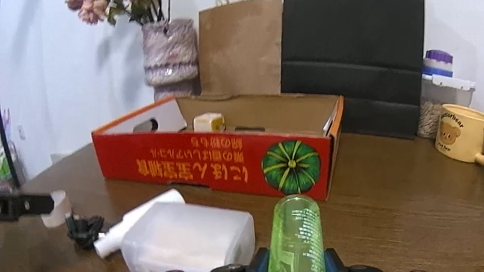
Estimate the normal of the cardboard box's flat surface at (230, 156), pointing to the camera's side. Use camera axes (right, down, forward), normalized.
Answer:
x=-0.35, y=0.35, z=-0.87
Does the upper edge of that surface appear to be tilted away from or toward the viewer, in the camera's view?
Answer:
toward
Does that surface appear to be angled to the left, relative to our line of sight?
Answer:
yes
